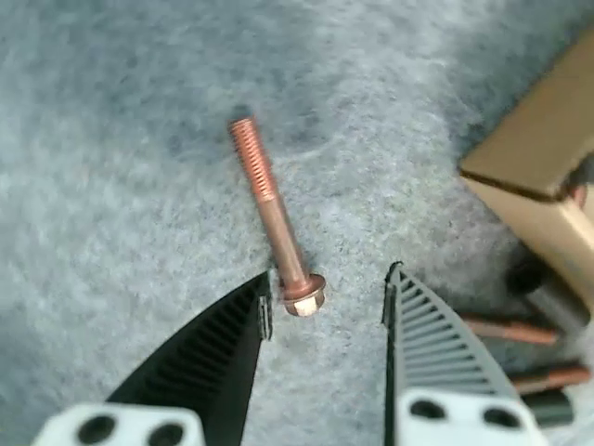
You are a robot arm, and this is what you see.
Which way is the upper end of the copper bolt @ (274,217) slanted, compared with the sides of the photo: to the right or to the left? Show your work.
Ends: upper (238,118); lower (310,315)
Result: left
